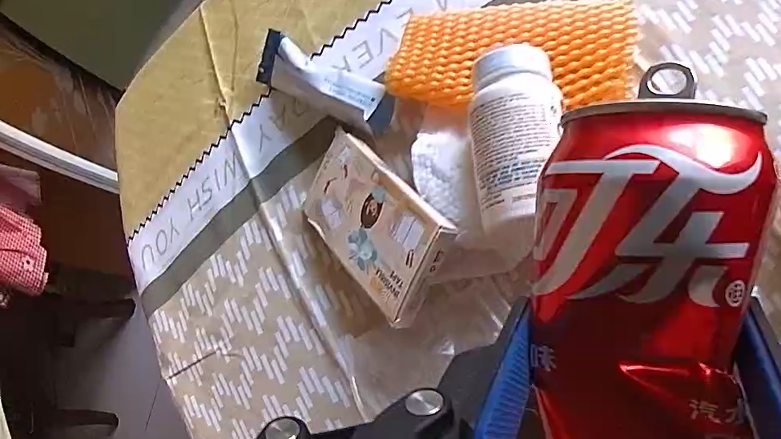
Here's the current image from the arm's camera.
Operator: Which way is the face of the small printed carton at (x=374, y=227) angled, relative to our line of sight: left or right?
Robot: Left
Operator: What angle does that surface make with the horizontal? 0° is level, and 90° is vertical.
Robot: 21 degrees
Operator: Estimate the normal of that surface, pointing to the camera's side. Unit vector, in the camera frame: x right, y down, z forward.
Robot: x=-0.73, y=-0.15, z=-0.67
